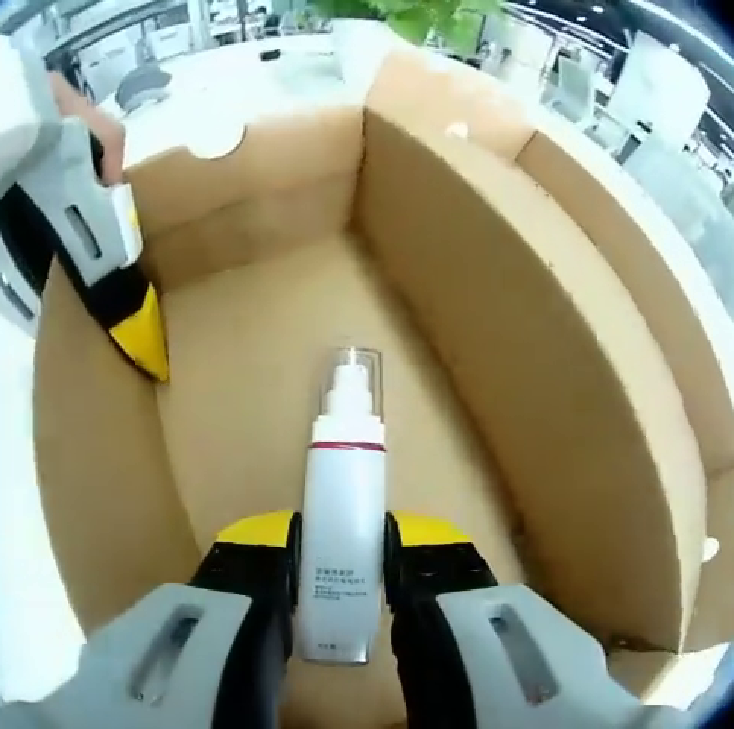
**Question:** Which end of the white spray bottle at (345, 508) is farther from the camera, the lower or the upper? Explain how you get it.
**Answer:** Ends: upper (350, 348); lower (335, 663)
Axis, lower to upper (right, down, forward): (-0.01, -0.84, 0.55)
Result: the upper end

